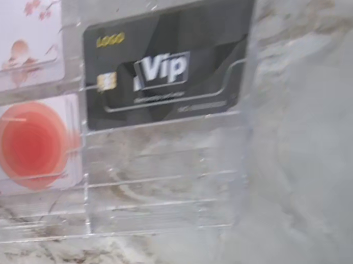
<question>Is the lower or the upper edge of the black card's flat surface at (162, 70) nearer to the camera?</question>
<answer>the upper edge</answer>
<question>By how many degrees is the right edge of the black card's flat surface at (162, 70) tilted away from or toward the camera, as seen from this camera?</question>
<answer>7° away from the camera</answer>
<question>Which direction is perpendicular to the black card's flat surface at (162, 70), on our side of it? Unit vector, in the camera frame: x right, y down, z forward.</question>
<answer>(0.16, 0.30, -0.94)</answer>
